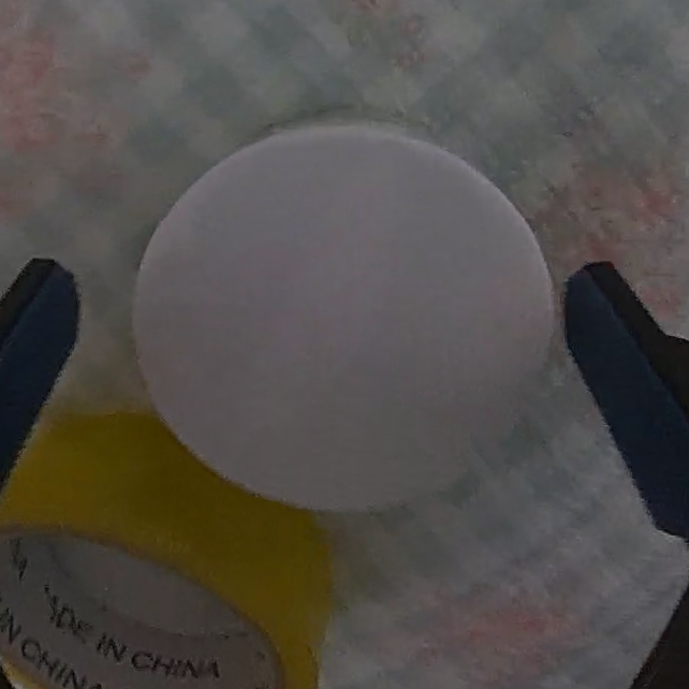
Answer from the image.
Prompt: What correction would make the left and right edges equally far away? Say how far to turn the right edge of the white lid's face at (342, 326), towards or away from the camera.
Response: 0 degrees

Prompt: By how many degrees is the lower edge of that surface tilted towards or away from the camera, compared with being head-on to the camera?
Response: 26 degrees away

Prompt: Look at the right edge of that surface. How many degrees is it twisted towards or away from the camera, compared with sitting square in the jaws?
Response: 2 degrees towards

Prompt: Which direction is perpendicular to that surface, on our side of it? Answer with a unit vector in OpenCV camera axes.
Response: [0.01, 0.46, -0.89]

